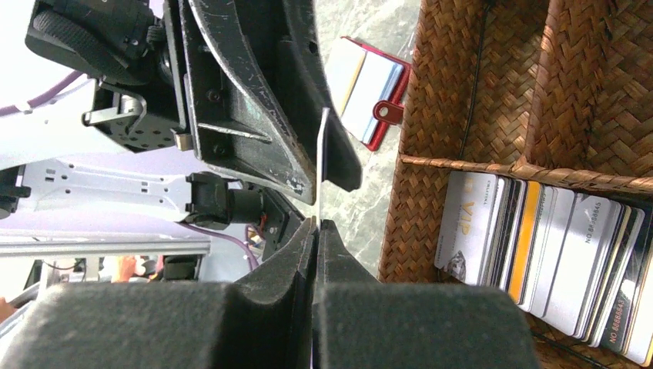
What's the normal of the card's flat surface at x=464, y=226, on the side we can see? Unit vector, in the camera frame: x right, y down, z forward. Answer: [-0.92, -0.13, -0.37]
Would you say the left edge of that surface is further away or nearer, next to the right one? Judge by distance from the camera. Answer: further away
